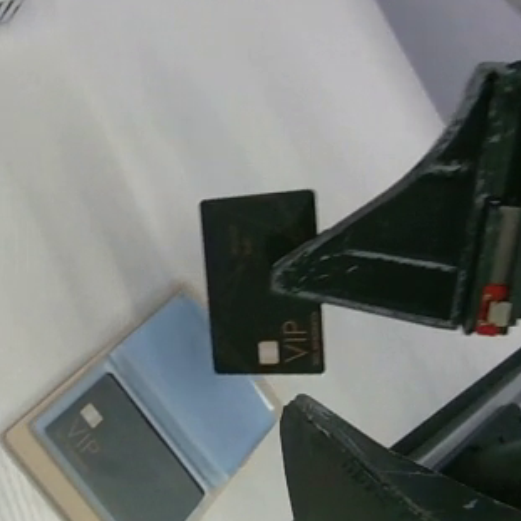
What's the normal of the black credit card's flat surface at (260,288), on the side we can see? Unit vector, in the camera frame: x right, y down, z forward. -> x=-0.19, y=0.12, z=-0.97
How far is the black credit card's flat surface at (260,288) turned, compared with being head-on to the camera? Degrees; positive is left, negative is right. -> 11
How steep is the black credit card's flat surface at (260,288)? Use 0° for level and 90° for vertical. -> 63 deg
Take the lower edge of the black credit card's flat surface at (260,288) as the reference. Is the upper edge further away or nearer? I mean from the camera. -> nearer
